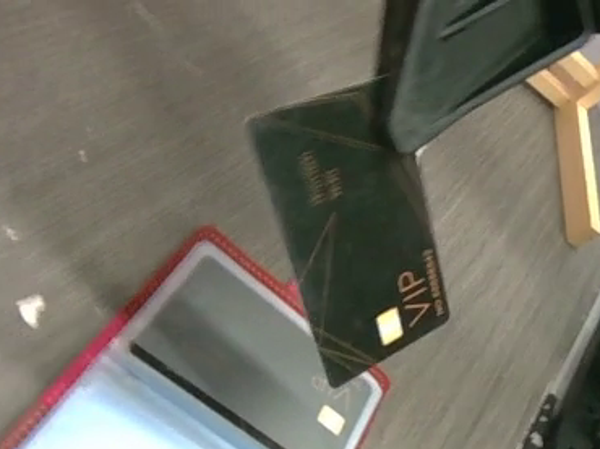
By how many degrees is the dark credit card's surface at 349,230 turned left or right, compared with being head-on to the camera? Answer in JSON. {"direction": "right", "degrees": 32}
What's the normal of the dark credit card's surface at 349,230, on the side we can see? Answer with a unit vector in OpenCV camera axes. x=0.48, y=0.09, z=-0.87
